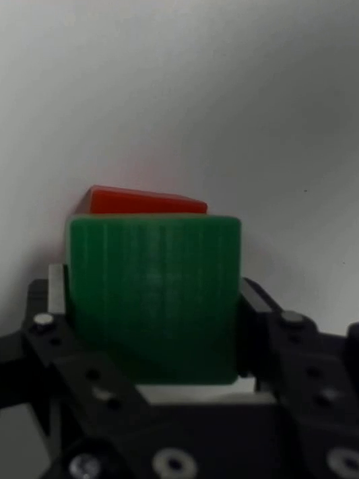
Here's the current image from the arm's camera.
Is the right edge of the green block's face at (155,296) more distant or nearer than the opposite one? More distant
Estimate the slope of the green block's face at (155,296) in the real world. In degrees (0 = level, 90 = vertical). 5 deg
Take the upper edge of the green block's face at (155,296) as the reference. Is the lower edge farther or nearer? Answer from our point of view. Farther
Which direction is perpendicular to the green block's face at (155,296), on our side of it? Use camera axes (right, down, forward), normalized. (0.23, 0.08, -0.97)
